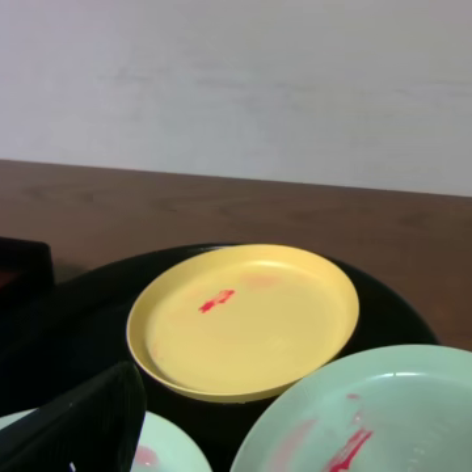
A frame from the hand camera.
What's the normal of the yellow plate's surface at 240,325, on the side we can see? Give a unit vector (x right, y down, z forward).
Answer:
[-0.10, -0.86, -0.50]
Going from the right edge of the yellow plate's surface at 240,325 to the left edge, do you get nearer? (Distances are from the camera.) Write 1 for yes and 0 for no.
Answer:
0
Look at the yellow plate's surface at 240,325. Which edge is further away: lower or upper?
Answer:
Upper.
